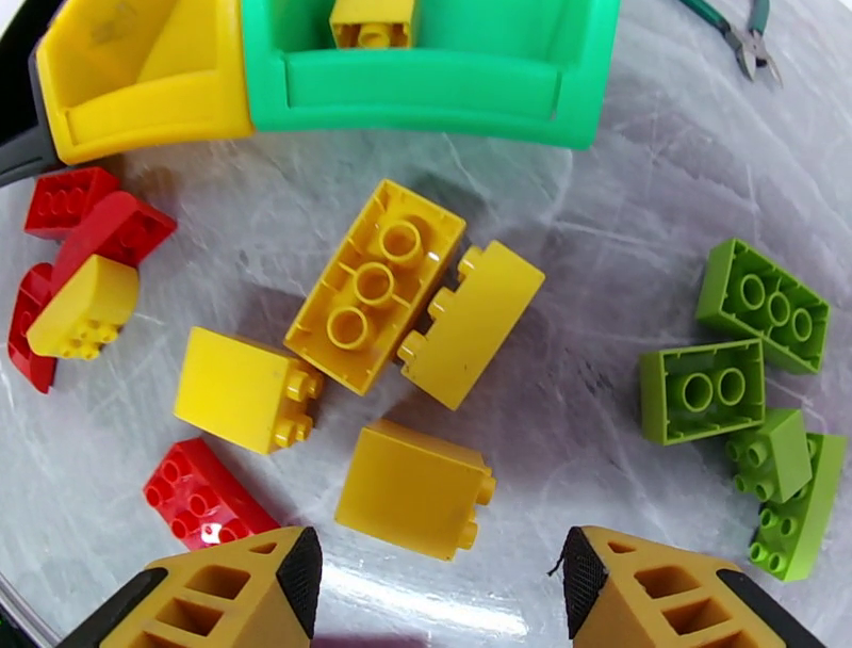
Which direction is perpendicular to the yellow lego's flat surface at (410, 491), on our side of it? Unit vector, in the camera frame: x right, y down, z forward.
(-0.06, -0.11, -0.99)
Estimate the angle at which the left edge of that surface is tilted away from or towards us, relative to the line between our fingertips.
2° away
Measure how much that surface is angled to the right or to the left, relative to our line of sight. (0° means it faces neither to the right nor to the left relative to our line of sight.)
6° left
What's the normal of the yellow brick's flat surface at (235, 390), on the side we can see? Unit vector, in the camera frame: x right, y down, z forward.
(-0.07, -0.11, -0.99)
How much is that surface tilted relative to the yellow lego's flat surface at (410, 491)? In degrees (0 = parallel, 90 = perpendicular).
0°
